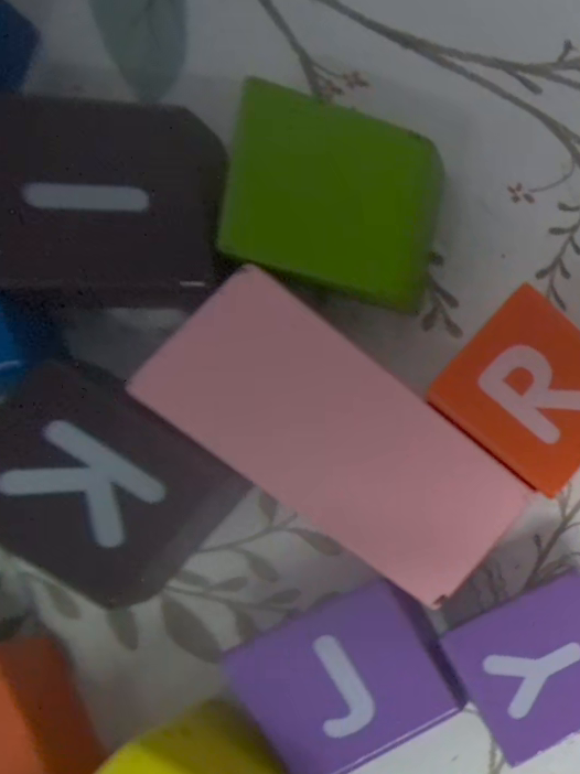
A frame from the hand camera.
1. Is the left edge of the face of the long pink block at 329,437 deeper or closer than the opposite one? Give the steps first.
Normal (right, down, forward): x=-0.30, y=-0.08, z=-0.95
Result: Deeper.
